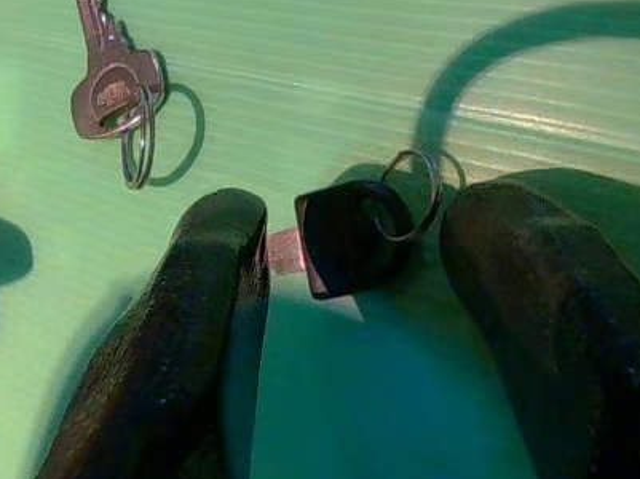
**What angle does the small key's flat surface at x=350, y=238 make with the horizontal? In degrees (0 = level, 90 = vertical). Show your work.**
Normal (right, down, forward): [-0.02, -0.06, -1.00]
Up: [-0.51, 0.04, -0.86]
Result: 30 deg

